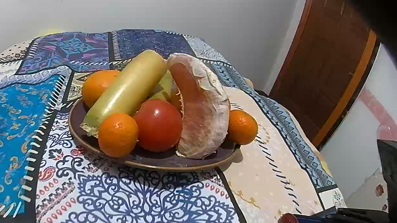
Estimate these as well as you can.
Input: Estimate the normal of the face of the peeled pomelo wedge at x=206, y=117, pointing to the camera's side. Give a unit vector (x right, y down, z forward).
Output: [-0.44, -0.11, -0.89]
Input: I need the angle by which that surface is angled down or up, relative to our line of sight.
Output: up by 5 deg
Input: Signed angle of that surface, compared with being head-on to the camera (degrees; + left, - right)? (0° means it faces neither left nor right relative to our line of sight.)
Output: 24
